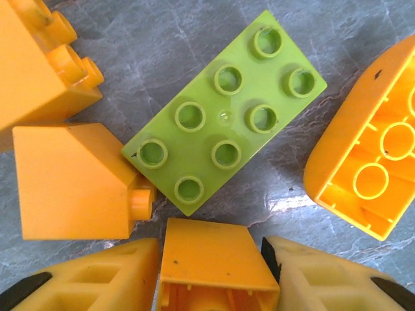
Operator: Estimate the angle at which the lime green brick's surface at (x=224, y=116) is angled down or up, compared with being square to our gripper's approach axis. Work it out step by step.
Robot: Normal (right, down, forward): (0.09, 0.17, -0.98)
Fingers: (0.00, -0.43, 0.90)
Result: Up by 16°.
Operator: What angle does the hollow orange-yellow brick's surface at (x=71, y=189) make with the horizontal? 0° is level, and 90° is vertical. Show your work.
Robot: Normal (right, down, forward): (0.14, 0.15, -0.98)
Up: (0.10, 0.16, -0.98)
Result: 3°.
